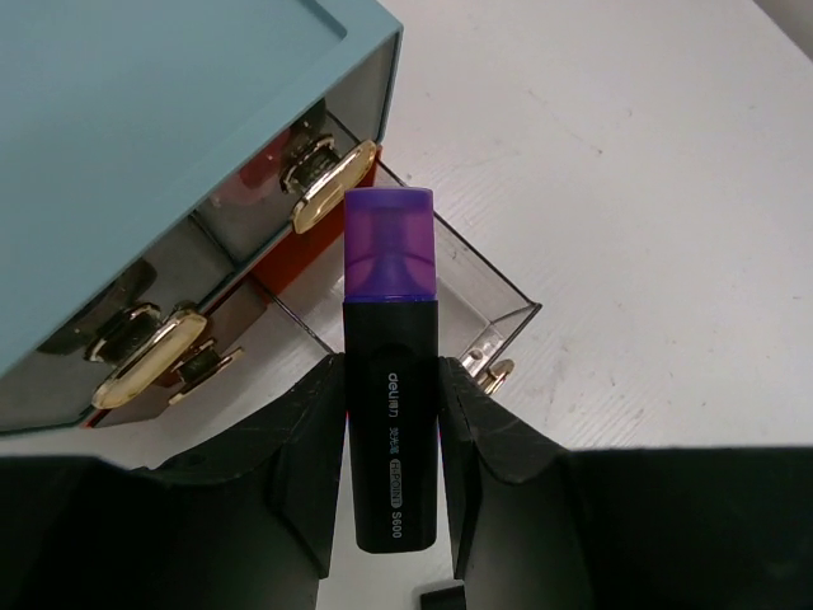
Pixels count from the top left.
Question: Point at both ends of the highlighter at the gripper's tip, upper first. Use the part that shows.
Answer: <391, 188> and <392, 551>

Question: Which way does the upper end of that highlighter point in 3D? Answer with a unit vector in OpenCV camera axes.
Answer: (0.00, -1.00, 0.06)

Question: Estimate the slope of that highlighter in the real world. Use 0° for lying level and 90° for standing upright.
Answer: 7°

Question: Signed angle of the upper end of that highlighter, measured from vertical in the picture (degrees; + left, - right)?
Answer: 0

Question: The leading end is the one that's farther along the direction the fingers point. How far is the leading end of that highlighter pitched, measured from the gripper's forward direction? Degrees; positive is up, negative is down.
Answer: 37

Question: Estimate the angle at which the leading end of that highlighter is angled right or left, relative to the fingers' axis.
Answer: 0°

